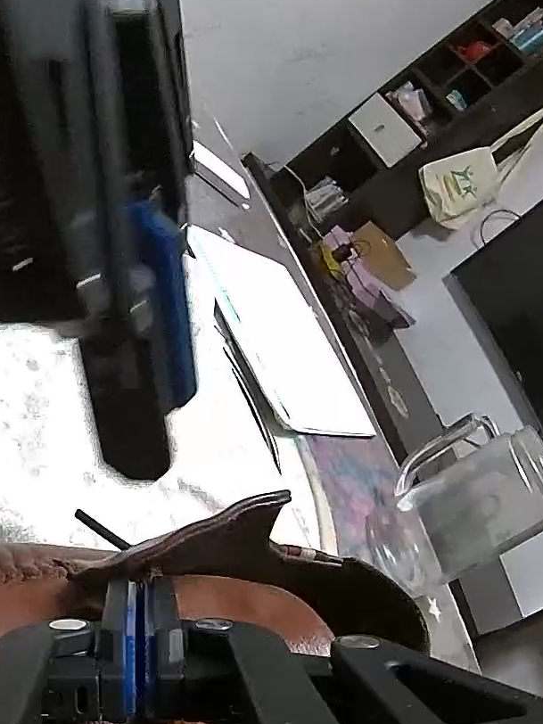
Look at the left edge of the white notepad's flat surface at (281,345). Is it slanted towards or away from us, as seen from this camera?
Towards us
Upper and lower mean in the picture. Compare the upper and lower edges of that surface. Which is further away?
The upper edge
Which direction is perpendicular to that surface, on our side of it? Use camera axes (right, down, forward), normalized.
[0.75, -0.54, -0.37]
